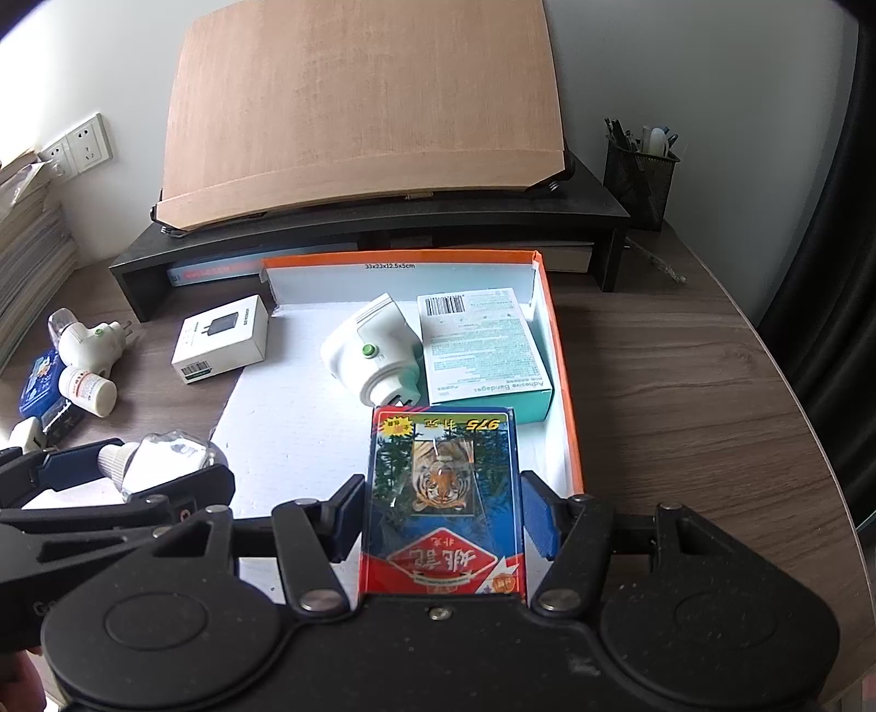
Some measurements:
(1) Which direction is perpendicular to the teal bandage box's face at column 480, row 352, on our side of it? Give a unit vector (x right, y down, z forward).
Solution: [-0.04, -0.70, -0.71]
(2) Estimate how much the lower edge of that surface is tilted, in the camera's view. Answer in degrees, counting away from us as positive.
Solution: -45
